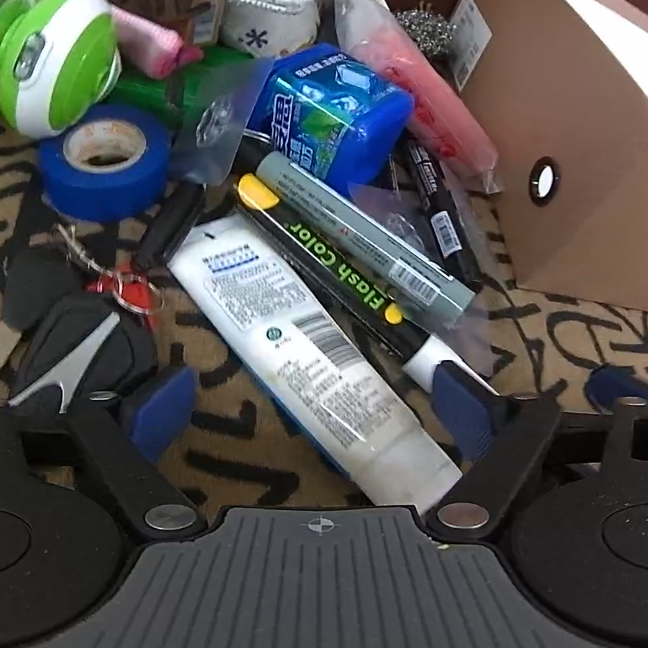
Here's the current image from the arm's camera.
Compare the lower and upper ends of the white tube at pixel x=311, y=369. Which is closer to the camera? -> The lower end.
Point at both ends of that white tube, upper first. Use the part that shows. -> x=194, y=228 and x=433, y=505
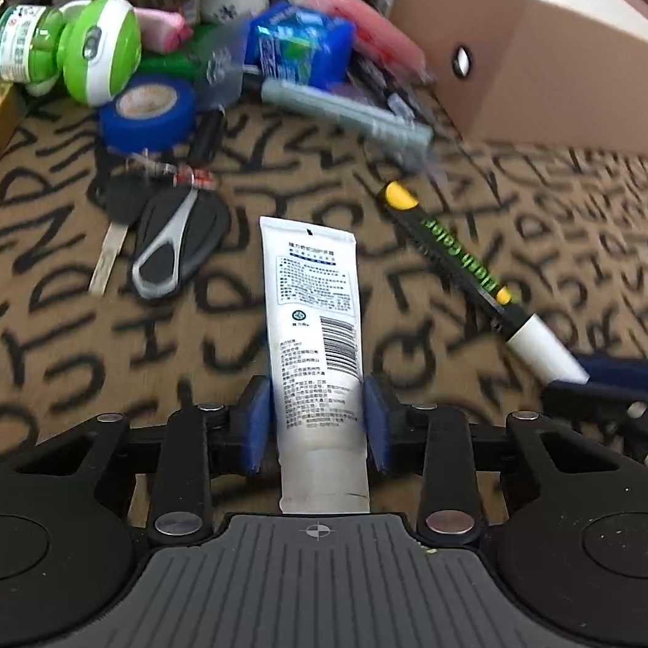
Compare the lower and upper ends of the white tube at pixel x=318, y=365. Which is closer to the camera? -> The lower end.
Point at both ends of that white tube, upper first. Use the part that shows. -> x=310, y=213 and x=326, y=516
